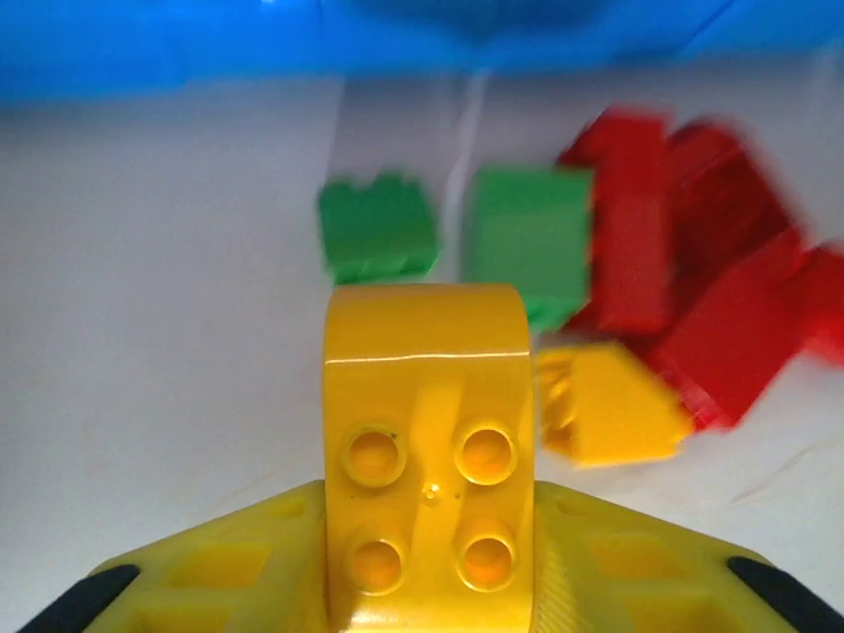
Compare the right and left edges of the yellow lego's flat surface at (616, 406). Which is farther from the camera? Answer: The right edge
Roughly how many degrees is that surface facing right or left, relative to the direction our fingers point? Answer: 9 degrees right
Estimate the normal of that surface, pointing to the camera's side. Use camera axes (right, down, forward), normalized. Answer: [0.11, -0.13, -0.99]
